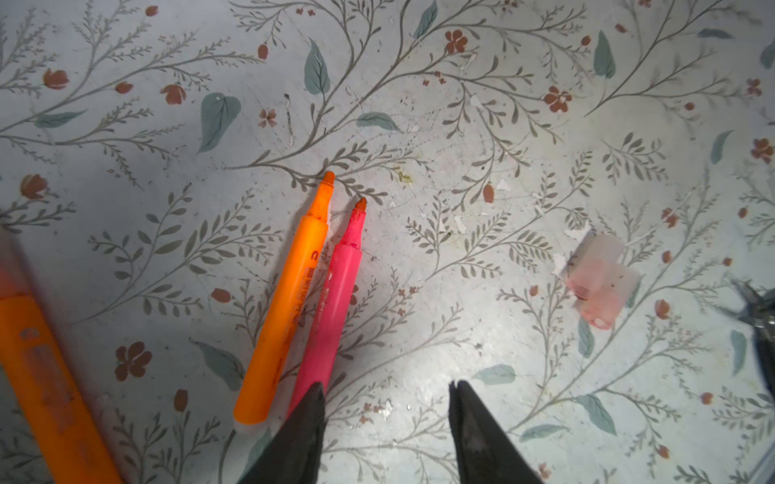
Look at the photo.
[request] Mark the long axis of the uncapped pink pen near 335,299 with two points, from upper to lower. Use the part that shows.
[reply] 364,198 and 301,420
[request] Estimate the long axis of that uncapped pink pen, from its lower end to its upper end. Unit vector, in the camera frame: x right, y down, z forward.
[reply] [0.27, -0.95, 0.14]
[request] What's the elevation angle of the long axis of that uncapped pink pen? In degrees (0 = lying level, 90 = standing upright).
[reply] 0 deg
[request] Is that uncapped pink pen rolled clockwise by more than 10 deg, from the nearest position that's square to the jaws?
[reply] Yes
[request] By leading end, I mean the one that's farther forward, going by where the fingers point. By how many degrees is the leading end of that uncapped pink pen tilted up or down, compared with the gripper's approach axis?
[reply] 55 deg up
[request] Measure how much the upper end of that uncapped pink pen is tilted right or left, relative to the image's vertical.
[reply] 16 deg right
